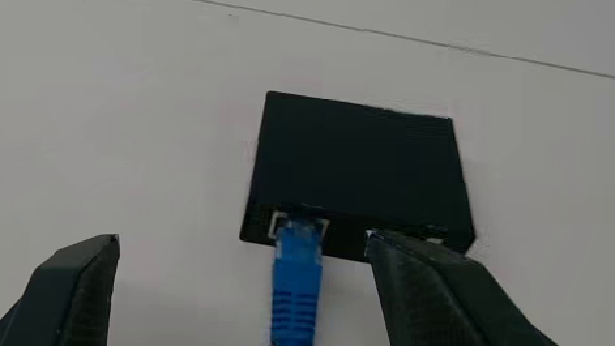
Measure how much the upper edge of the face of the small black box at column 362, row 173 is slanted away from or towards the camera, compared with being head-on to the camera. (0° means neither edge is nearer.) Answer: 46 degrees away.
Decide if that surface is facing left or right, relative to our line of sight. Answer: Right.
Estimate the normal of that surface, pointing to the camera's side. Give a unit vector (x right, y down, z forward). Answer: (0.21, -0.70, -0.69)
